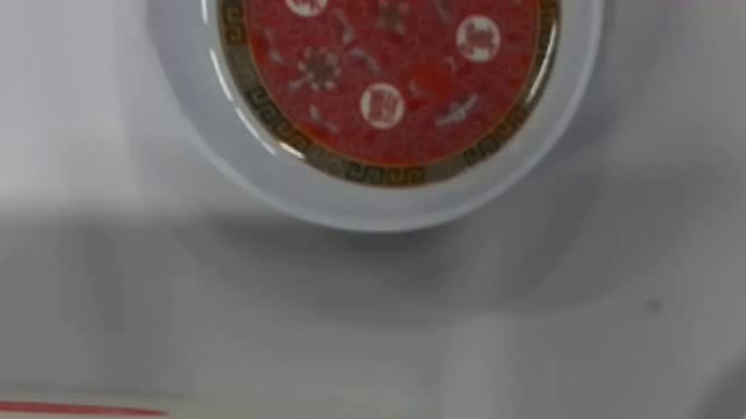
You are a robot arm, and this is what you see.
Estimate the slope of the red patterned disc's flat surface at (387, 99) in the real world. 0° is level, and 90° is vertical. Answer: 1 deg.
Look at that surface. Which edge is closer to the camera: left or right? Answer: The right edge.
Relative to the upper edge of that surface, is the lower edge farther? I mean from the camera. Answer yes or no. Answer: No.
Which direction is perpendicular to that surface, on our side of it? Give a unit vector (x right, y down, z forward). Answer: x=-0.34, y=-0.15, z=-0.93
